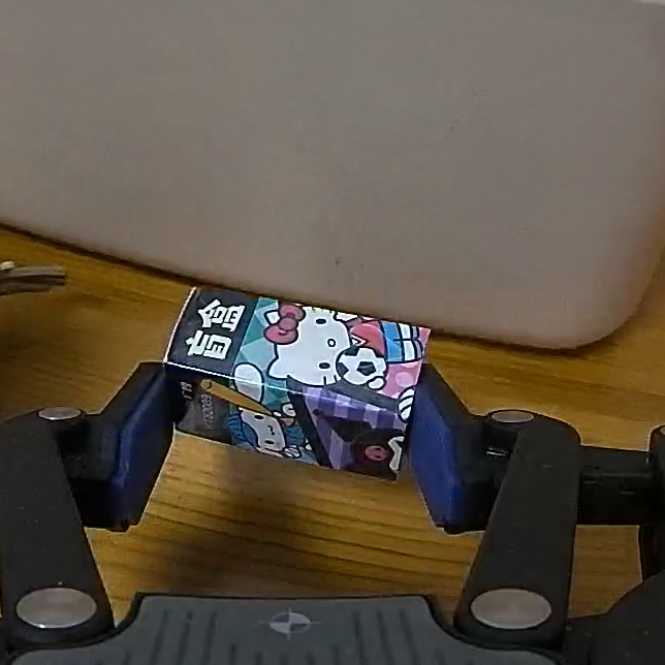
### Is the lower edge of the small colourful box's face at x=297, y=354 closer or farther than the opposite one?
Closer

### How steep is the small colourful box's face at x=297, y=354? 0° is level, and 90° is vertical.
6°

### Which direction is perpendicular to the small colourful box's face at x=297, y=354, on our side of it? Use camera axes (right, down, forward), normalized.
[0.05, -0.60, -0.80]

